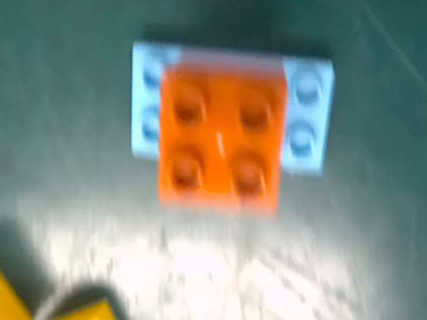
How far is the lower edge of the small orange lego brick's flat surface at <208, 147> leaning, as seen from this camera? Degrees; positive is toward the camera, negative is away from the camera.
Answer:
-10
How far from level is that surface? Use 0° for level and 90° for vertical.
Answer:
5°
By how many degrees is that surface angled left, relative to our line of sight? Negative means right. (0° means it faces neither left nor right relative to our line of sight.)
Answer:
4
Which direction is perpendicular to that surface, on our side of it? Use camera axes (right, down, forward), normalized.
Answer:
(-0.07, 0.19, -0.98)
